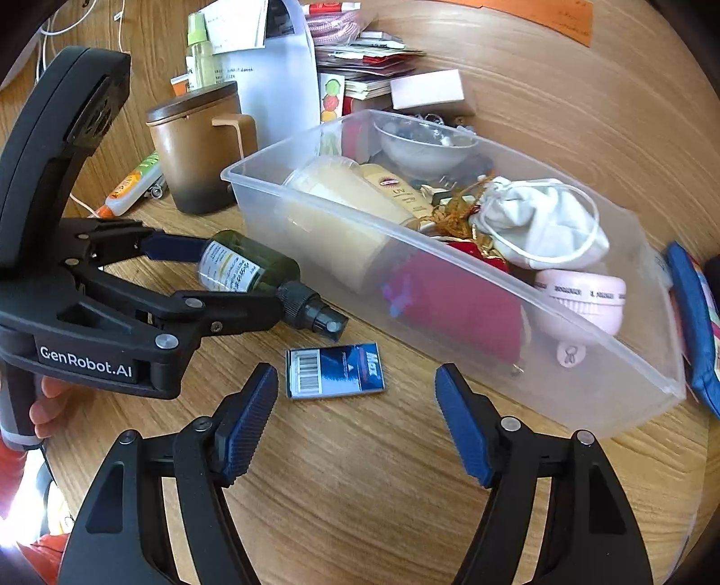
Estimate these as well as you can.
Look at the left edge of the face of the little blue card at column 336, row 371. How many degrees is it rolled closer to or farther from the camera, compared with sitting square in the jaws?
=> closer to the camera by 2°
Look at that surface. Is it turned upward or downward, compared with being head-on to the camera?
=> upward
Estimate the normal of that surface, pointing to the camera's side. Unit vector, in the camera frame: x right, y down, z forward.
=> (0.05, -0.62, -0.79)
